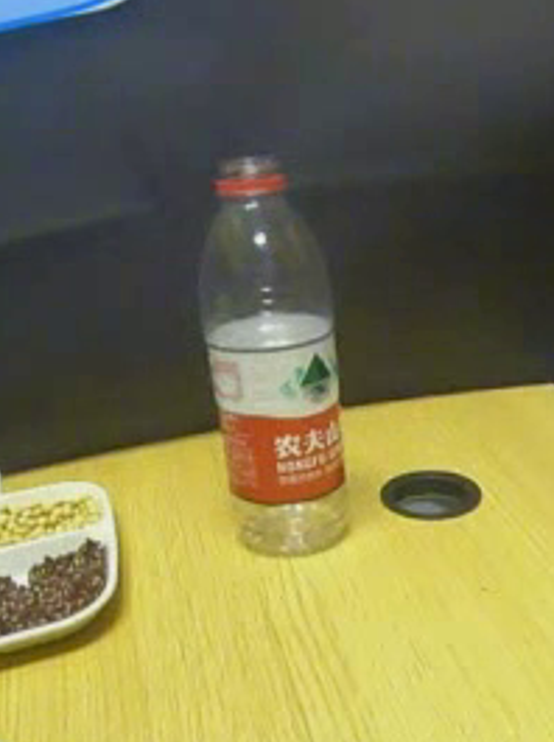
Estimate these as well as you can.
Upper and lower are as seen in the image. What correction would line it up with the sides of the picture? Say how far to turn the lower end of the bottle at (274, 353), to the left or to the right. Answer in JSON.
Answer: {"turn": "left", "degrees": 7}
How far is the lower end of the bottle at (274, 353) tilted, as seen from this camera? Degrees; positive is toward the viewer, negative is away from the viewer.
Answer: -8
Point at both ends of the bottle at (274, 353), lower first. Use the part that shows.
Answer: (297, 553) and (249, 156)
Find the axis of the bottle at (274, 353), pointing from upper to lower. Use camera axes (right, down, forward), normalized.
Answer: [0.10, 0.98, 0.15]
